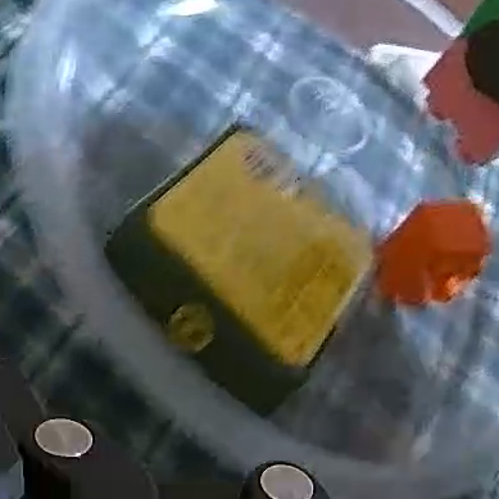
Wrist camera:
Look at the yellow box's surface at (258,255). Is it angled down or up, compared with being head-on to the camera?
Up
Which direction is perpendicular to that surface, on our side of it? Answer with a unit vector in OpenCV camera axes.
x=0.48, y=-0.58, z=-0.66
